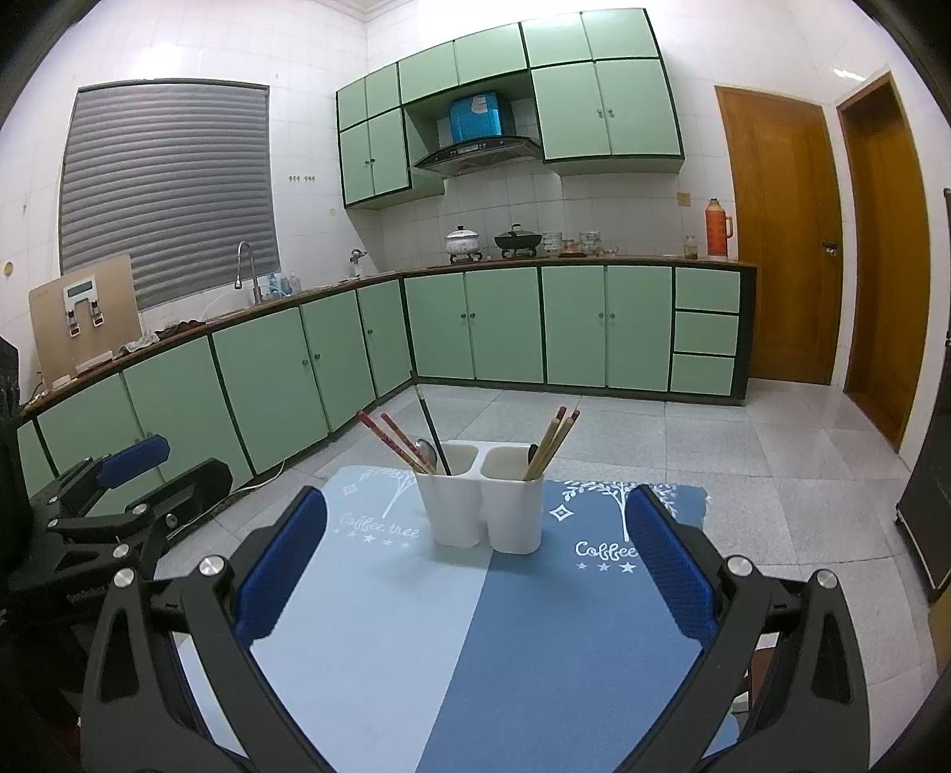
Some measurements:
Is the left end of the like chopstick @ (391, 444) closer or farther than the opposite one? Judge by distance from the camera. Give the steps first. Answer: Ends: left (358, 412); right (425, 475)
Axis, right to left (right, down, forward): (-0.50, -0.67, -0.56)
Result: closer
